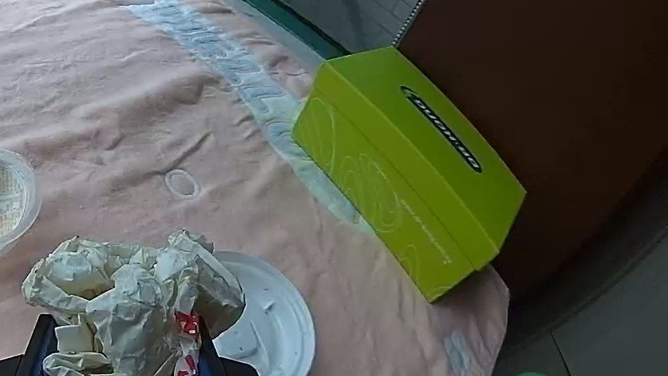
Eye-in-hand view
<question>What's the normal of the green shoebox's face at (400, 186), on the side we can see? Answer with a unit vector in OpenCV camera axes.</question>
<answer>(-0.57, 0.32, -0.76)</answer>
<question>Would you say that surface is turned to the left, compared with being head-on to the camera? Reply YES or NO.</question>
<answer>YES</answer>
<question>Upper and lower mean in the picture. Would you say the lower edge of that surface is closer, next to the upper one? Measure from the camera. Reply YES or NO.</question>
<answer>NO</answer>
